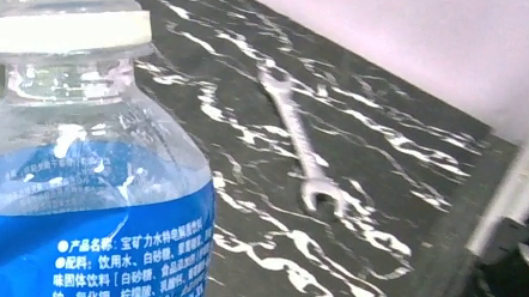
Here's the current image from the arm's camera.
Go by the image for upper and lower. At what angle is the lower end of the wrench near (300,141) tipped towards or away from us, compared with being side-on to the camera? 41° towards us.
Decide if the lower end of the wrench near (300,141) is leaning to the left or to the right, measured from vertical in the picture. To the right.
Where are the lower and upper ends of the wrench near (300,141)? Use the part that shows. (332,221) and (268,60)
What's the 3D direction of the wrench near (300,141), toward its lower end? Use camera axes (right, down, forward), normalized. [0.26, 0.71, -0.65]
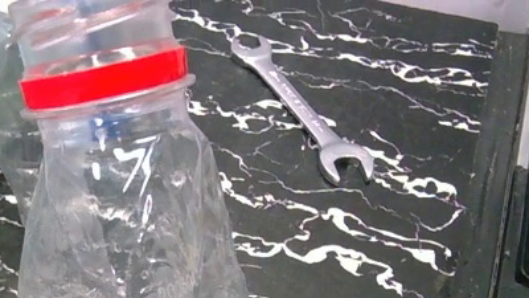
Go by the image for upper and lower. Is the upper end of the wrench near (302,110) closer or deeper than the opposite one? Deeper.
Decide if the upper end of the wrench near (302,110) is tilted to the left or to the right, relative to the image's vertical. To the left.
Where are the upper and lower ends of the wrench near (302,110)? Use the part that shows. (239,34) and (363,185)
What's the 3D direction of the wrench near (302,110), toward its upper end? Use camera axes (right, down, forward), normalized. [-0.47, -0.62, 0.62]
